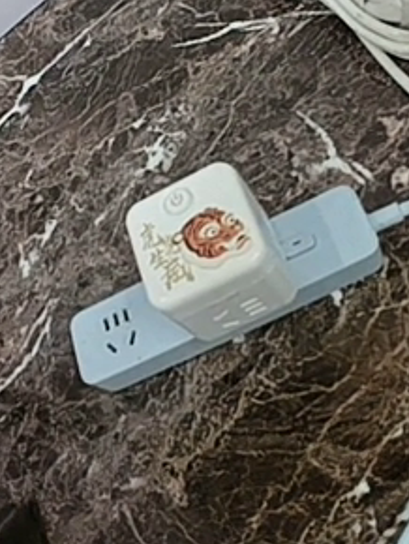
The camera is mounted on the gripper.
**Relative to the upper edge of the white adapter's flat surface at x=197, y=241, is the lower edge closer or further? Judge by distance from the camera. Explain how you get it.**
Normal (right, down, forward): (-0.37, -0.35, -0.86)
Result: closer

